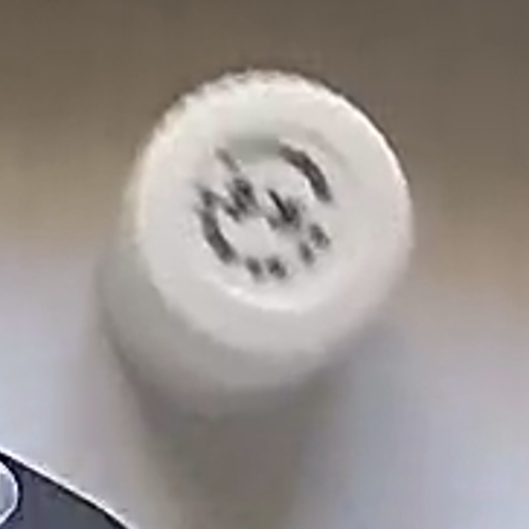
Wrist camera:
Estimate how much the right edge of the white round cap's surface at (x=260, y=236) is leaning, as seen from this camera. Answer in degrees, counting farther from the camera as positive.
12
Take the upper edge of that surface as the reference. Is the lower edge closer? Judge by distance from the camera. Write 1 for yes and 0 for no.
1
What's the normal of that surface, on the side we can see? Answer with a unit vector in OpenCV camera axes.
x=0.21, y=-0.30, z=-0.93
